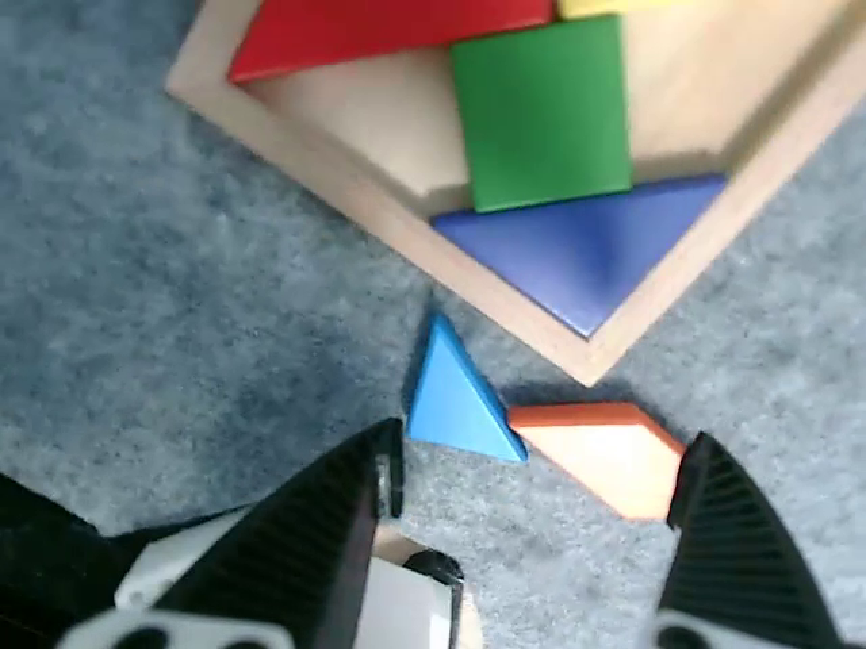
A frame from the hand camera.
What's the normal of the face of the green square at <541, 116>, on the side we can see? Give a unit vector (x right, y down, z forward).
[-0.06, 0.37, -0.93]
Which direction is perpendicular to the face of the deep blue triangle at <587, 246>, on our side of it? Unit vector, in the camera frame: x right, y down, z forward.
[-0.04, 0.41, -0.91]
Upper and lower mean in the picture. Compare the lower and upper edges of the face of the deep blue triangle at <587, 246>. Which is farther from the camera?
The lower edge
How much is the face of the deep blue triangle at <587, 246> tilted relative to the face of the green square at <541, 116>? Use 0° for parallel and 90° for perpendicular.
2°
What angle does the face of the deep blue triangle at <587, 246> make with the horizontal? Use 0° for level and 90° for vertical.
1°
